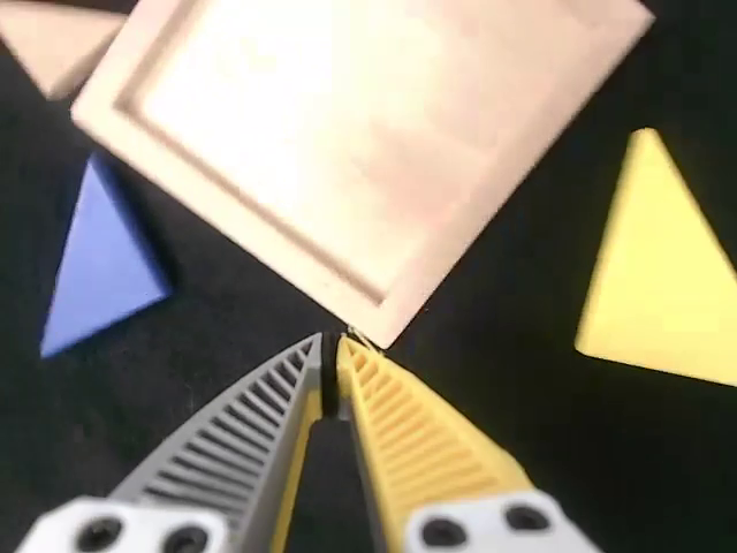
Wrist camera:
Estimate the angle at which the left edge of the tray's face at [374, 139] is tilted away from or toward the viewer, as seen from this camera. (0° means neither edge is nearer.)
away by 1°
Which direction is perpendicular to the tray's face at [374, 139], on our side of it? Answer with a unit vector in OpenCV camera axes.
x=-0.03, y=0.11, z=-0.99
